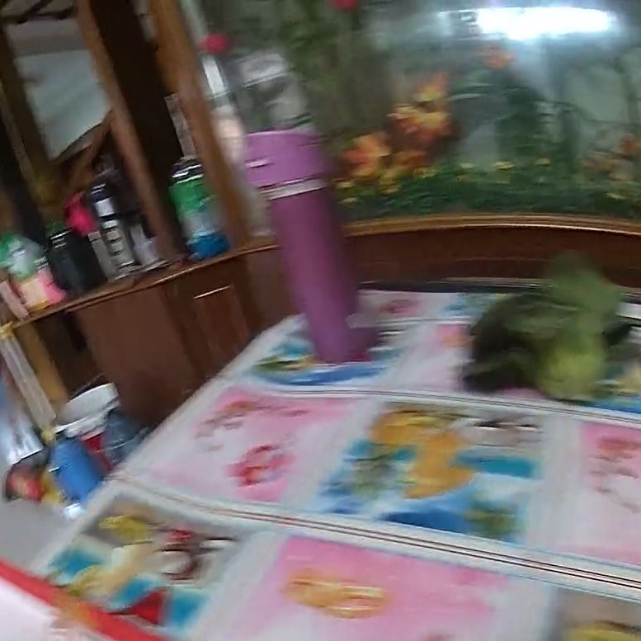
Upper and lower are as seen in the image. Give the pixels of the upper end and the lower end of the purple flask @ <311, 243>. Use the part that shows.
<276, 126> and <342, 363>
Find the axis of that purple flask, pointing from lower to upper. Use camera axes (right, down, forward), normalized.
[-0.23, -0.92, -0.32]
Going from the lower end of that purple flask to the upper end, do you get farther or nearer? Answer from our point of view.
Nearer.
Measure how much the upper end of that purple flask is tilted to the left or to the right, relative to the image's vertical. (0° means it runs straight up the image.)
16 deg left.
